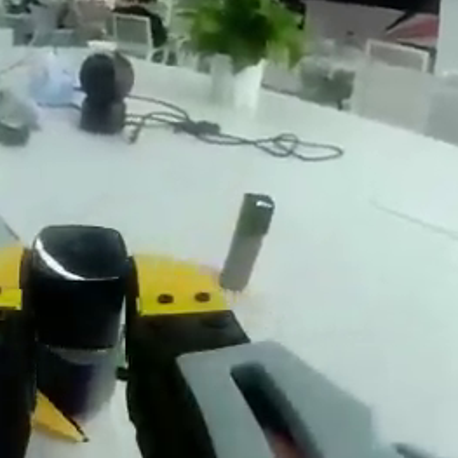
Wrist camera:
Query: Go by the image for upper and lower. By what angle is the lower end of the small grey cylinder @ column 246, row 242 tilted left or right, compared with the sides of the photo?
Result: Left by 18°.
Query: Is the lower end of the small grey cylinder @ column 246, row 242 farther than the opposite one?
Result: Yes.
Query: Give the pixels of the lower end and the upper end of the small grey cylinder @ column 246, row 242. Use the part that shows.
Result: column 229, row 289 and column 260, row 194
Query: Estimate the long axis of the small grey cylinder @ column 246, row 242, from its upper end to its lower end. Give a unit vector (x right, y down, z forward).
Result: [-0.23, 0.87, 0.45]
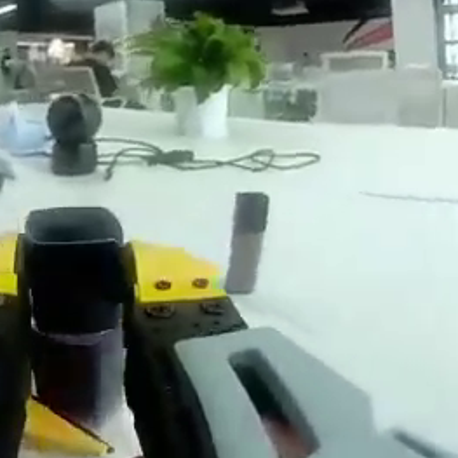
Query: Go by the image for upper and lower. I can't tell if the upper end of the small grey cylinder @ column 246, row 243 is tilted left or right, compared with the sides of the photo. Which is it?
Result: Right.
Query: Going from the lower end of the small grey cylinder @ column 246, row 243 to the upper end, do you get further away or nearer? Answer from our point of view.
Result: Nearer.
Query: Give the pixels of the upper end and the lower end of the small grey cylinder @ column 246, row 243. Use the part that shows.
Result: column 253, row 192 and column 237, row 294
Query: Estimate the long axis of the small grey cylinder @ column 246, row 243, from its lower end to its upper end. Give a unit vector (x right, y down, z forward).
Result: [0.09, -0.93, -0.36]
